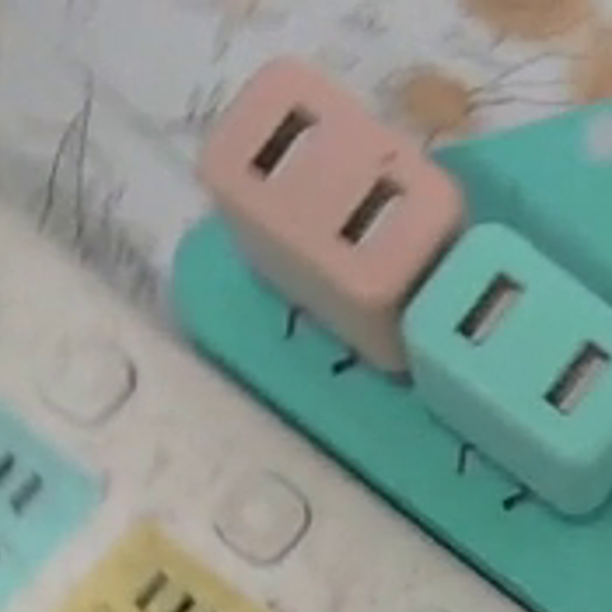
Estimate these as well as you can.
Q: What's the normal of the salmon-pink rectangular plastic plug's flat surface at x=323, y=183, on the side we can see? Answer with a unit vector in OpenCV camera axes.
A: (-0.15, -0.36, -0.92)
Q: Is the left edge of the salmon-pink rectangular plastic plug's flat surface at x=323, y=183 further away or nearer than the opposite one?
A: Further away
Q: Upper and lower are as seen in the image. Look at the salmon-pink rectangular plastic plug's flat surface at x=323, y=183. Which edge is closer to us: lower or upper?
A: Lower
